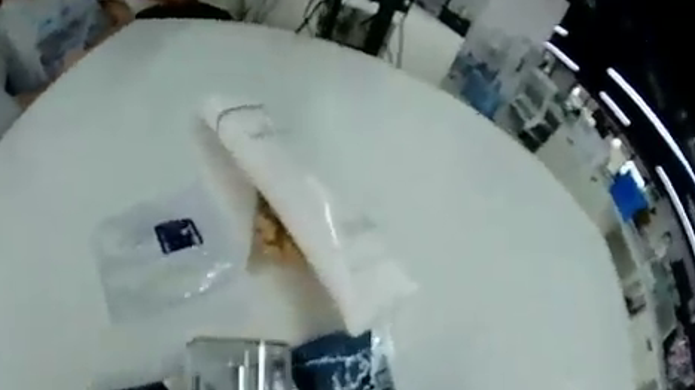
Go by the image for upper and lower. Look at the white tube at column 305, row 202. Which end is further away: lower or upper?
the upper end
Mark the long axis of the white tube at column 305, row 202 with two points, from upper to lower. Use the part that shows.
column 208, row 101 and column 389, row 314
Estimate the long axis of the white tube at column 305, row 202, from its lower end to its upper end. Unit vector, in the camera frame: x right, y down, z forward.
x=-0.61, y=-0.71, z=0.34
